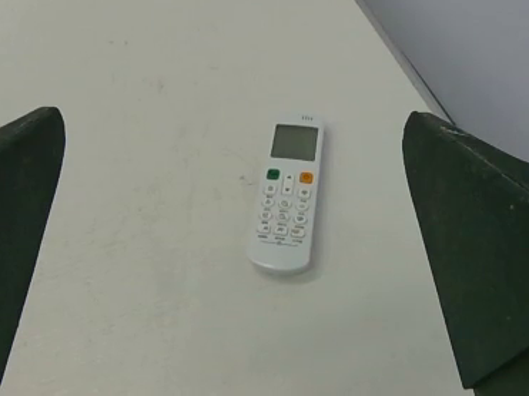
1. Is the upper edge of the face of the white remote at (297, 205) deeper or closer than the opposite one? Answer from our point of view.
deeper
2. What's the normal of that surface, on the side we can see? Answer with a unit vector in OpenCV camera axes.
[-0.04, -0.50, -0.87]
